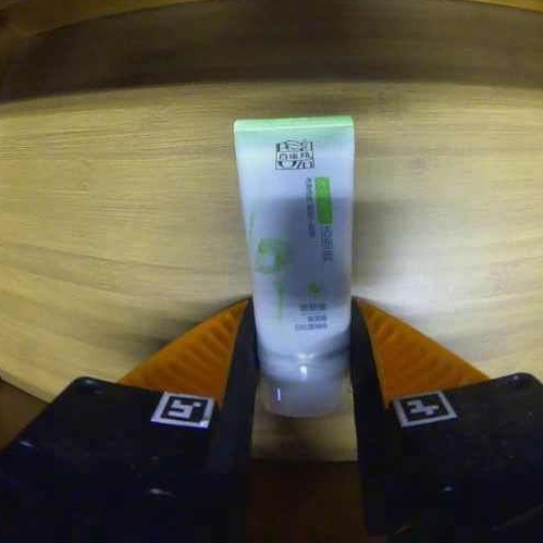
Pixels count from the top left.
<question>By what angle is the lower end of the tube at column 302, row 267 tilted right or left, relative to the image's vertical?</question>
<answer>Left by 2 deg.</answer>
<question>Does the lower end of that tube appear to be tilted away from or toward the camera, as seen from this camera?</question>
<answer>Away from the camera.</answer>
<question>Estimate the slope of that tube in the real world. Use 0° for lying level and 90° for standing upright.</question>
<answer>16 deg.</answer>
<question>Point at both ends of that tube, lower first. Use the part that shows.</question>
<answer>column 298, row 416 and column 306, row 116</answer>
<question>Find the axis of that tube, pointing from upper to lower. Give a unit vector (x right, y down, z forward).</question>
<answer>x=0.00, y=0.93, z=0.37</answer>
